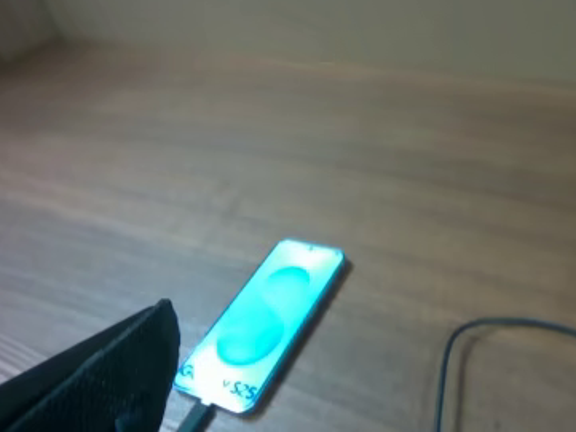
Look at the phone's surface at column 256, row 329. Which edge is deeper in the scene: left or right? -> left
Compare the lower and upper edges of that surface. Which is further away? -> upper
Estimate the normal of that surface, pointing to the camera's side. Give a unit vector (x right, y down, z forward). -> [-0.27, -0.74, -0.62]
